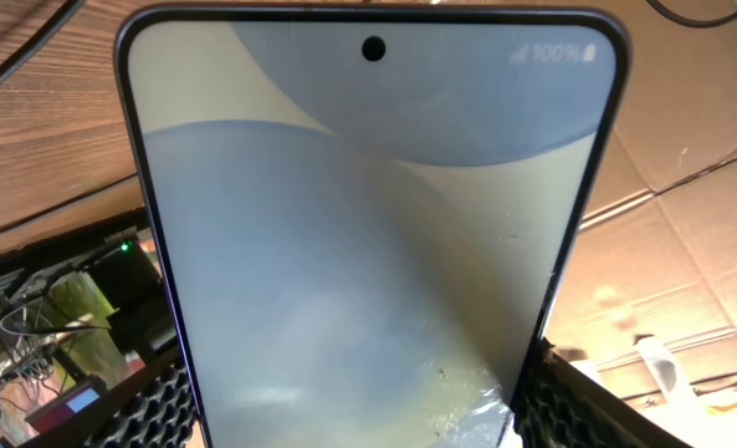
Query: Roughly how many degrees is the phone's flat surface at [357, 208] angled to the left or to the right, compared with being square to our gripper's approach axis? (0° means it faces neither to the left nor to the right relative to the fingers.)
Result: 0 deg.
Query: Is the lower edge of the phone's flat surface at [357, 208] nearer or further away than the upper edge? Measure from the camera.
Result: Further away.
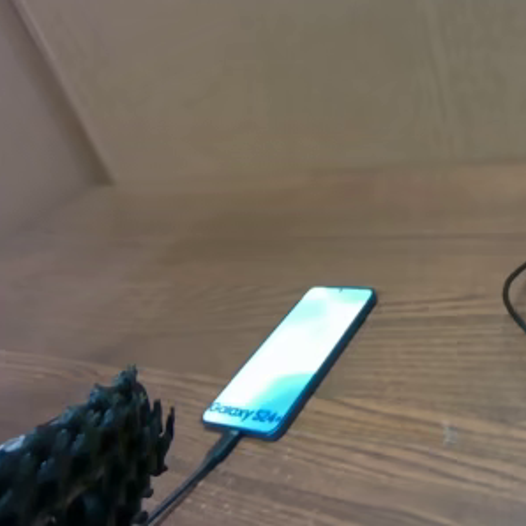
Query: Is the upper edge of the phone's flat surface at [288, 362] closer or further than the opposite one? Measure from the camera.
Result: Further.
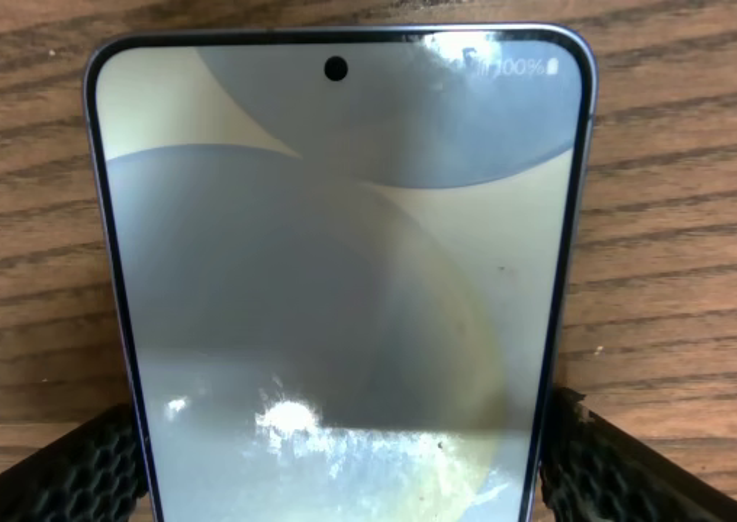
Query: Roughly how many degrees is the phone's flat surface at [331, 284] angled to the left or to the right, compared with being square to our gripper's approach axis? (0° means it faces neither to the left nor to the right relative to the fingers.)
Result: 1 deg left.
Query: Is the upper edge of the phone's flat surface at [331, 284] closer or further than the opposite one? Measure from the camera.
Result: Closer.
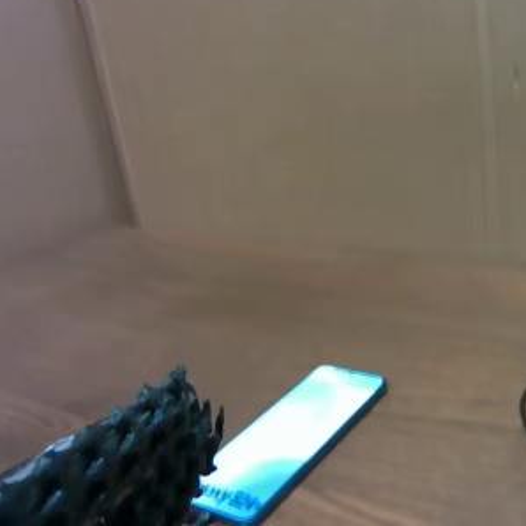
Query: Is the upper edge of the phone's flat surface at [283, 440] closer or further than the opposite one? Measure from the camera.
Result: Further.
